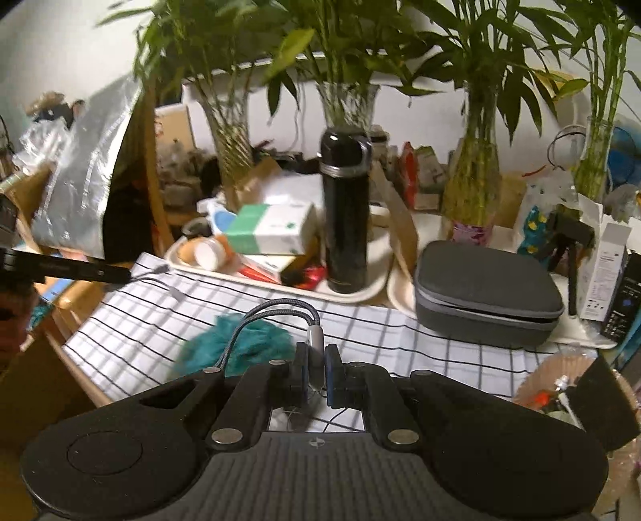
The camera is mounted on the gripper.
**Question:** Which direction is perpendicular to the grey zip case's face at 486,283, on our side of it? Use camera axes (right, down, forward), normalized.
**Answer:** [-0.11, -0.85, -0.51]

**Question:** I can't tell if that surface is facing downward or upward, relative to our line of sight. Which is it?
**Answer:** Up

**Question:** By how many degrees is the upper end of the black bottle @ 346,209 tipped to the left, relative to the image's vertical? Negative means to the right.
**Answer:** 1

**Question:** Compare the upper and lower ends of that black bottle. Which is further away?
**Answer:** Lower

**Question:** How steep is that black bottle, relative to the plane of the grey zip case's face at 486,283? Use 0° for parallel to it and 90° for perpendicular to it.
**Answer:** 83°

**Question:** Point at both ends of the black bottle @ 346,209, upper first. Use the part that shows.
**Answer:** 344,126 and 347,293

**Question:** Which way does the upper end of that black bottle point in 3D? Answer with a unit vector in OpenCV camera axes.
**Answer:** [-0.06, -0.79, -0.61]

